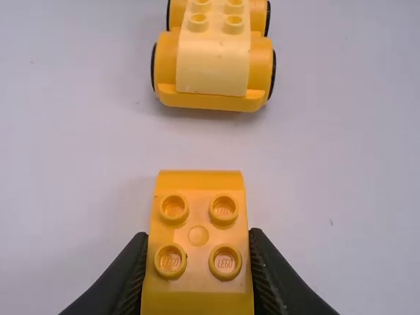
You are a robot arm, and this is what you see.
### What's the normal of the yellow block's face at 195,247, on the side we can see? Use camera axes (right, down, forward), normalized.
(0.02, -0.50, -0.86)

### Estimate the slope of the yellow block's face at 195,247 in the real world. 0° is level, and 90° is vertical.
3°.

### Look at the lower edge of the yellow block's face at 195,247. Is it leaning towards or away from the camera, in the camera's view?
Towards the camera.

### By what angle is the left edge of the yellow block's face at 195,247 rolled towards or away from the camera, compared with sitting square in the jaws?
Away from the camera by 1°.

